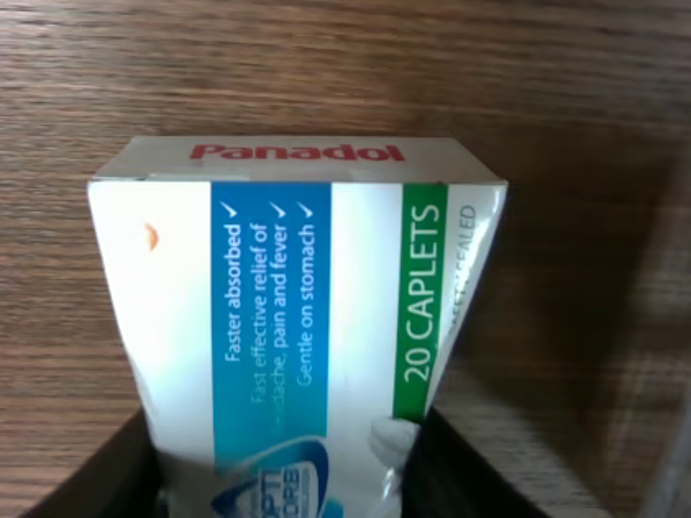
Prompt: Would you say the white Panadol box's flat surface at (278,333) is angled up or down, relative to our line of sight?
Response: down

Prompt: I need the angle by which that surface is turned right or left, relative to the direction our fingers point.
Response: right by 1°

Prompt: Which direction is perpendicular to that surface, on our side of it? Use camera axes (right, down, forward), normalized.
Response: x=0.11, y=0.34, z=-0.94

